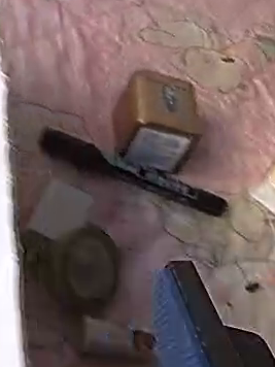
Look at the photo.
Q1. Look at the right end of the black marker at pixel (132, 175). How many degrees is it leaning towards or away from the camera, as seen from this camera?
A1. away from the camera by 13 degrees

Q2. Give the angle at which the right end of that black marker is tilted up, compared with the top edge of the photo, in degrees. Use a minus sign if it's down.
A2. -21

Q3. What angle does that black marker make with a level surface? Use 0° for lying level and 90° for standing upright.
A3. 1 degree

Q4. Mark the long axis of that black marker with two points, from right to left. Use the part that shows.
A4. (227, 210) and (38, 139)

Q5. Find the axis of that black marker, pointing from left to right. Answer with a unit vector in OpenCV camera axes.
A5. x=0.91, y=0.34, z=0.23

